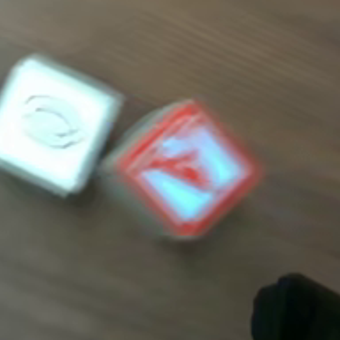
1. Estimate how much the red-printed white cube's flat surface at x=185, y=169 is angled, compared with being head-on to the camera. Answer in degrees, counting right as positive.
20
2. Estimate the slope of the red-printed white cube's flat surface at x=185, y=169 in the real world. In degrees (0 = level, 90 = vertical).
1°
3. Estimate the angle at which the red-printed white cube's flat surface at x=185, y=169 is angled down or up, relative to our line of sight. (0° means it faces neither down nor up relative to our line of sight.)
Up by 2°
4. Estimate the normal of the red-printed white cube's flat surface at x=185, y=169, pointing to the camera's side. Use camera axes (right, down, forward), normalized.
(0.32, -0.04, -0.95)
